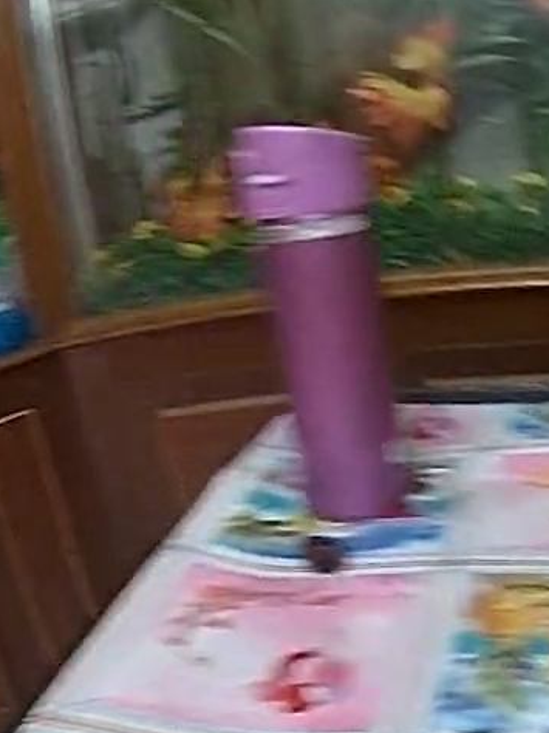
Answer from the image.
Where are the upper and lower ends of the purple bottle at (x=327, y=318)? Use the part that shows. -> (x=291, y=117) and (x=366, y=521)
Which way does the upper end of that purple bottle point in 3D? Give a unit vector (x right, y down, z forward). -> x=-0.21, y=-0.95, z=-0.23
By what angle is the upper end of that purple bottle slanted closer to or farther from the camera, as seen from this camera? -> 12 degrees closer to the camera
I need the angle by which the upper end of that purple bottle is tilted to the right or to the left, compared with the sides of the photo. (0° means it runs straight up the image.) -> 11 degrees to the left
